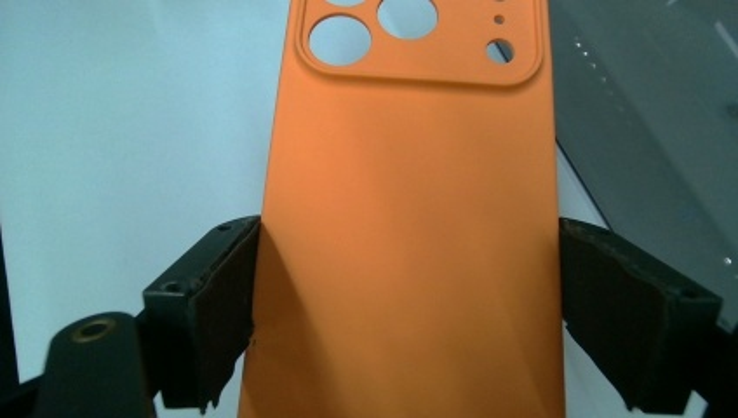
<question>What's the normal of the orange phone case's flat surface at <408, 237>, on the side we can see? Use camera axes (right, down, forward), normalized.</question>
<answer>[-0.02, -0.19, -0.98]</answer>
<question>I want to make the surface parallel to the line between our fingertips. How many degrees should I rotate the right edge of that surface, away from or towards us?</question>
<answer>turn it 2 degrees away from us</answer>
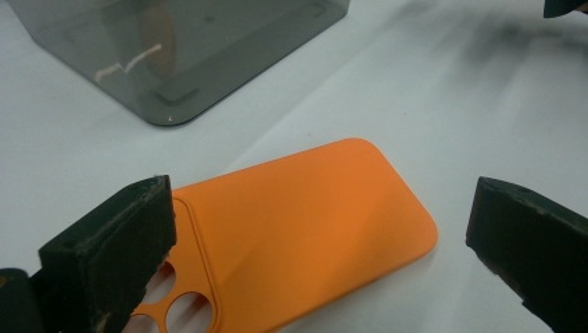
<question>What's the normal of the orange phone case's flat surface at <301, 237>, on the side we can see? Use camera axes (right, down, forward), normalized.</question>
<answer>[0.10, -0.59, -0.80]</answer>
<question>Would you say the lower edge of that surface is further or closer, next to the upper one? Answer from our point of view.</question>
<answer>closer</answer>
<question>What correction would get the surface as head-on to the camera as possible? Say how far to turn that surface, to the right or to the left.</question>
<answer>turn it 8 degrees to the left</answer>
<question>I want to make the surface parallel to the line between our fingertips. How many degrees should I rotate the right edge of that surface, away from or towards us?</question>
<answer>turn it 6 degrees towards us</answer>
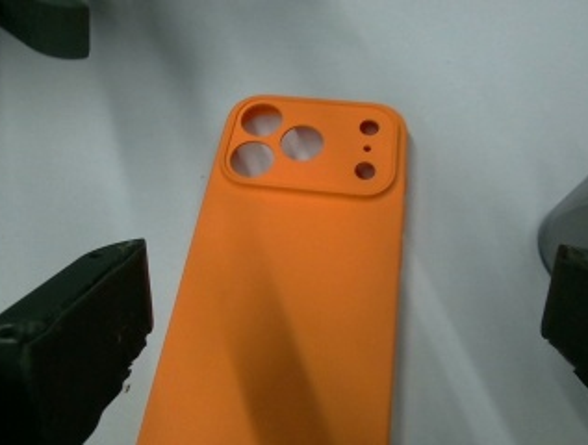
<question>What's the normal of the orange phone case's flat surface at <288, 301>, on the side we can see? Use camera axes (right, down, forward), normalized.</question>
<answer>[-0.10, -0.39, -0.92]</answer>
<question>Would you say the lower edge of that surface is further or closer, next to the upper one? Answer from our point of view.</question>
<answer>closer</answer>
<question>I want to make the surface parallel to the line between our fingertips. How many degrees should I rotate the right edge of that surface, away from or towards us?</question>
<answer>turn it 5 degrees away from us</answer>
